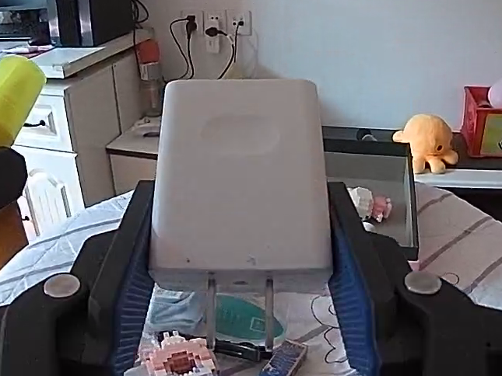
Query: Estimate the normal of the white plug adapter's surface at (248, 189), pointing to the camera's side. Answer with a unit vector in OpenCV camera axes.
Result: [-0.04, -0.38, -0.92]
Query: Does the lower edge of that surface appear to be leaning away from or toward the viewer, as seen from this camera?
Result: toward
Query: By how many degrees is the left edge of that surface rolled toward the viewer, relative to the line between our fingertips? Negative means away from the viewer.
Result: -4
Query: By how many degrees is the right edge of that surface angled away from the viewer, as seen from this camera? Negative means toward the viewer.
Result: -3
